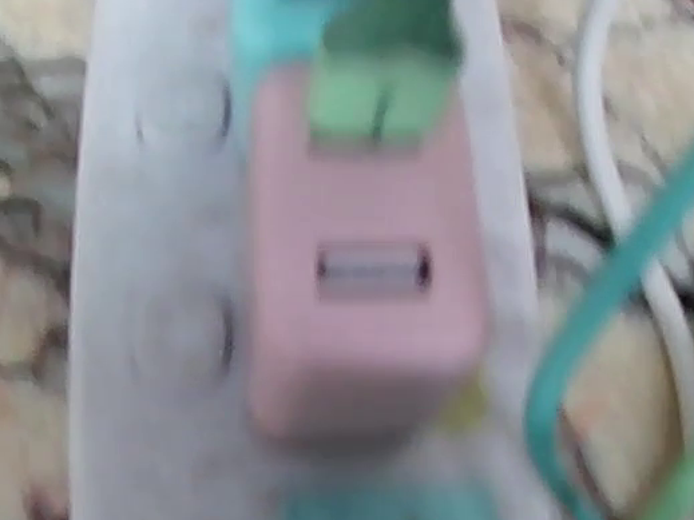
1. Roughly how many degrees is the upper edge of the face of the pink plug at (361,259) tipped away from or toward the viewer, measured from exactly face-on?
away by 20°
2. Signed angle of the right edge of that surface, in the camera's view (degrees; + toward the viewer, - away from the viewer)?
-5
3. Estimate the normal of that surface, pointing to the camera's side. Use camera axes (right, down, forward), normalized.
x=0.07, y=-0.33, z=-0.94
